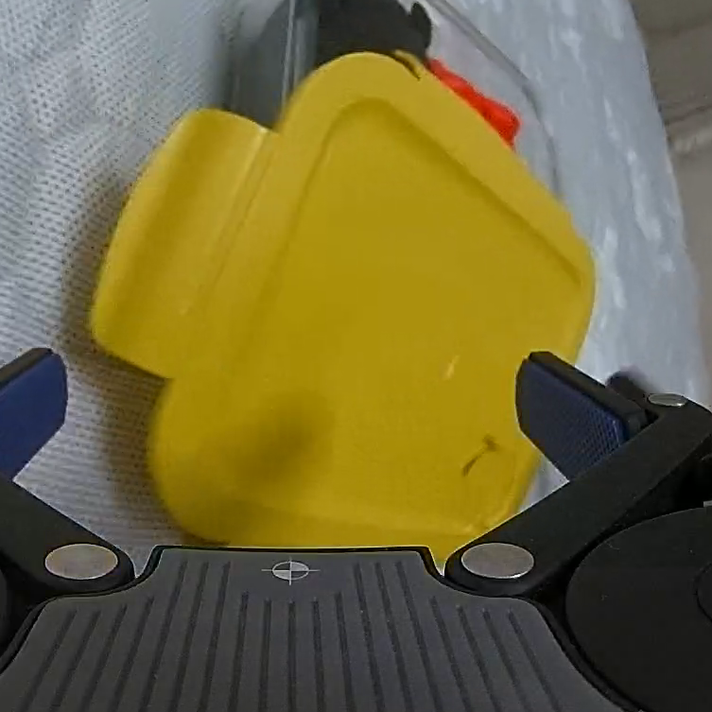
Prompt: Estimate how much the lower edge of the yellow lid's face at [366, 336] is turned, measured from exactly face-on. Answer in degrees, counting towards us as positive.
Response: -12

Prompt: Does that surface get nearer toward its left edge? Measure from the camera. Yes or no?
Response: Yes.

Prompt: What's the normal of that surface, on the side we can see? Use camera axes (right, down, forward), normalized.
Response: x=0.67, y=0.18, z=-0.72

